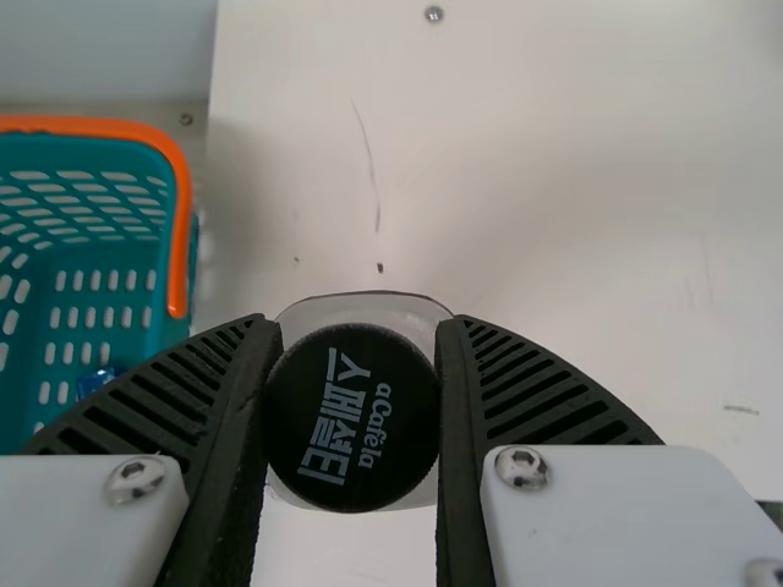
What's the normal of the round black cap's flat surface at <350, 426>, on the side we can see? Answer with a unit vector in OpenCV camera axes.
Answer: x=0.01, y=-0.10, z=-1.00
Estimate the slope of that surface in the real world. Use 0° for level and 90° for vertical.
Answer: 5°
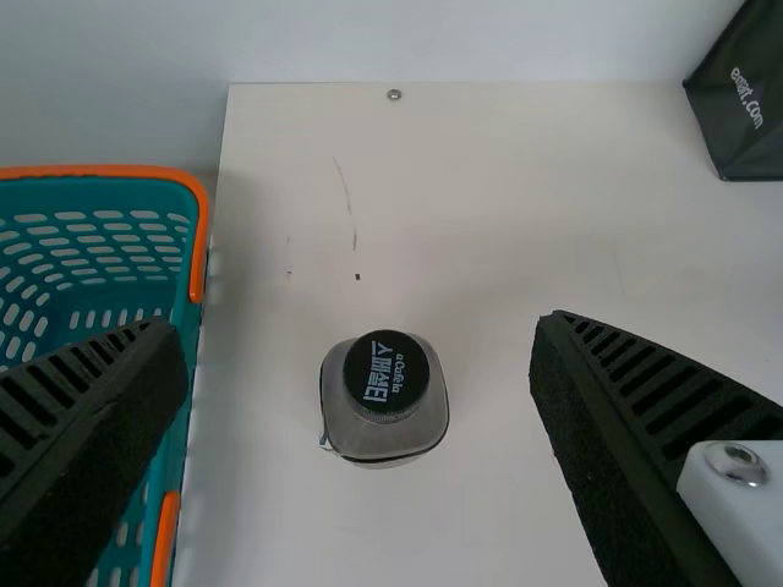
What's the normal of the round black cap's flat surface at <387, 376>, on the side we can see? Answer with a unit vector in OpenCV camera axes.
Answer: x=0.02, y=-0.37, z=-0.93
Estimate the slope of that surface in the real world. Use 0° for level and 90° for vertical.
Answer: 1°
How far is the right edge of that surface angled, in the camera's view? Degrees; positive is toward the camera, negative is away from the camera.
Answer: -1
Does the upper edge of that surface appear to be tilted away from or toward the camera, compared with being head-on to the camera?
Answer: away
